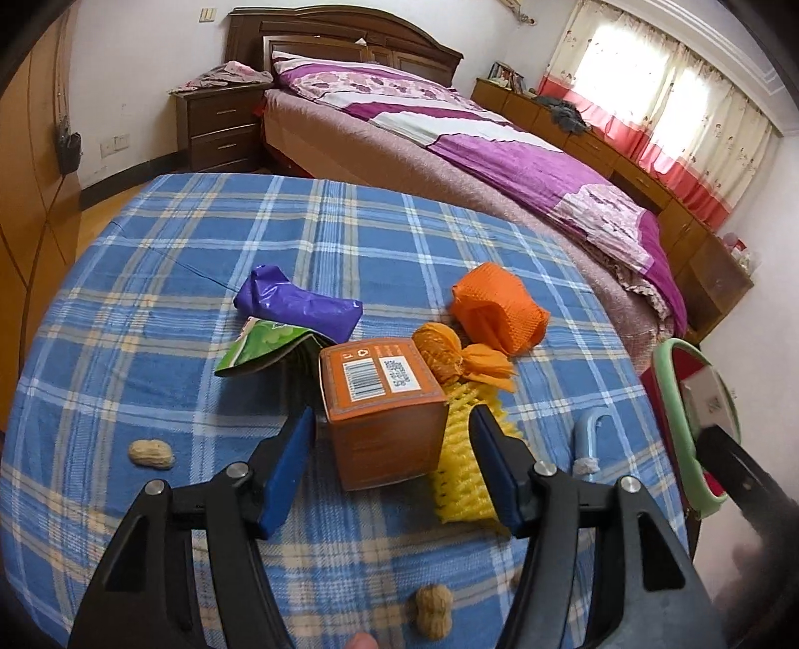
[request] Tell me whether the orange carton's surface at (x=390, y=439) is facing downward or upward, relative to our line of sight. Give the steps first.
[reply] Normal (right, down, forward): (0.26, 0.43, -0.86)
Result: down
